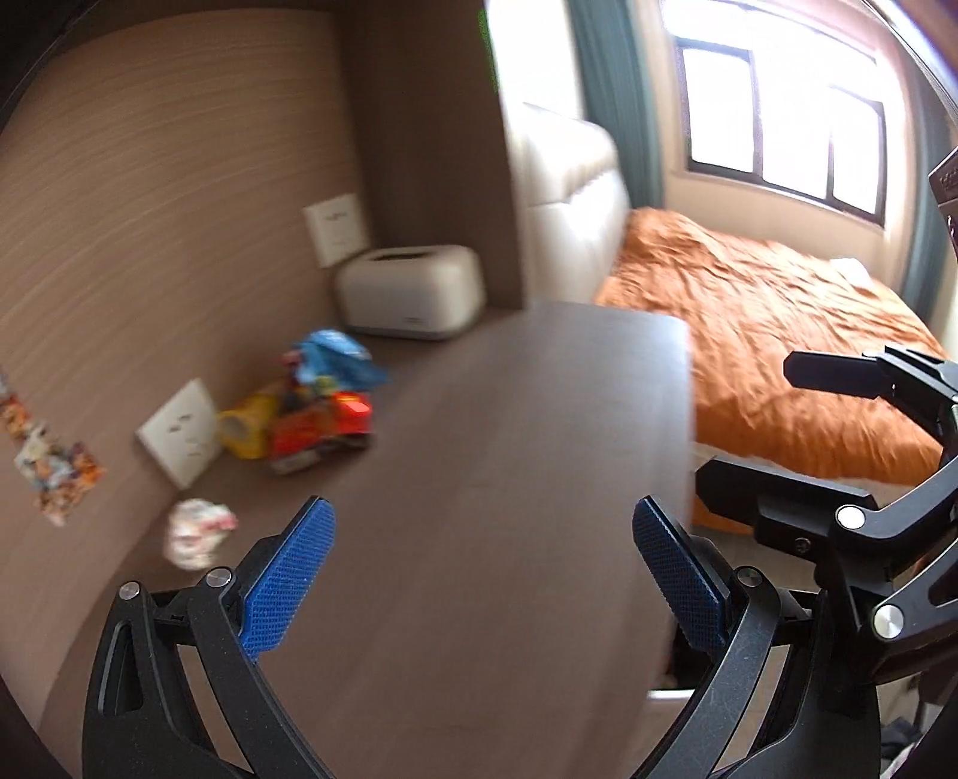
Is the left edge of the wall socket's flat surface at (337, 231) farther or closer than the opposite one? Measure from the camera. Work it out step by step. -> Normal (right, down, forward): (0.89, 0.16, -0.43)
Result: closer
